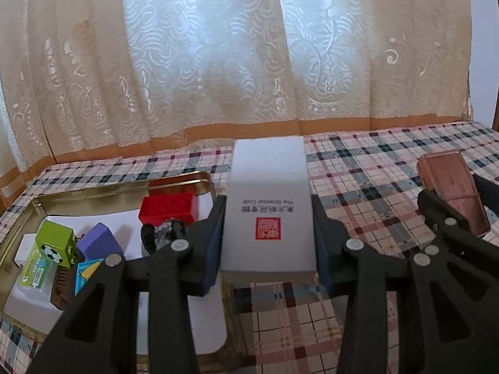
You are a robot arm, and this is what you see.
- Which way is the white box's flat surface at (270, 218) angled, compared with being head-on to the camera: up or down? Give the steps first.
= Normal (right, down, forward): x=-0.05, y=-0.55, z=-0.84
Result: Up.
